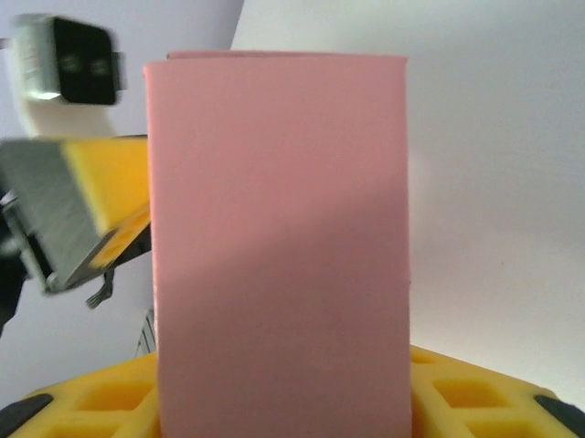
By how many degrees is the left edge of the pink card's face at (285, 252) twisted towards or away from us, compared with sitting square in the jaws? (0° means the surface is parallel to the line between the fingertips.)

3 degrees towards

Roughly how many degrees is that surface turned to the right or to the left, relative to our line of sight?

1 degree right

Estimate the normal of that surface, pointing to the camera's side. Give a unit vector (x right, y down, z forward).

(0.04, 0.05, -1.00)

